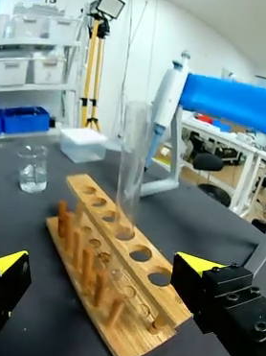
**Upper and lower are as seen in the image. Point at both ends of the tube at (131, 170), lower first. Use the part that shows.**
(122, 239) and (139, 101)

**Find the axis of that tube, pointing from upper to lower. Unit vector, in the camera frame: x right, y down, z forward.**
[-0.12, 0.91, 0.41]

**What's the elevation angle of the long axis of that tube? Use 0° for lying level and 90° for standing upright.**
87°

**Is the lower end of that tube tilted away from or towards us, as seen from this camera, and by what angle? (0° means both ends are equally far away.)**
away from us by 25°

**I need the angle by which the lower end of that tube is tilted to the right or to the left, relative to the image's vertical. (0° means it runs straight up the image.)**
to the left by 7°

